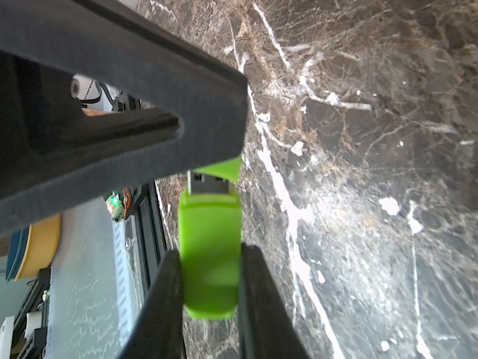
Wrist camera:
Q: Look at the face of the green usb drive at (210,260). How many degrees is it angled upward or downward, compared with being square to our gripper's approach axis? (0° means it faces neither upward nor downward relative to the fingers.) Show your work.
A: Normal (right, down, forward): x=0.12, y=0.35, z=-0.93
Fingers: x=-0.07, y=-0.66, z=0.75
Result: 21° up
